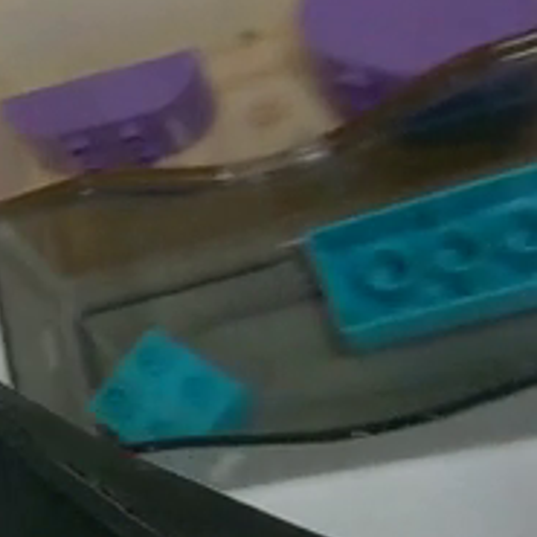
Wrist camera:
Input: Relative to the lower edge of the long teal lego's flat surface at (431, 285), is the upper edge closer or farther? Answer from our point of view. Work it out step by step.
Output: Normal (right, down, forward): [-0.19, -0.20, -0.96]
Result: farther
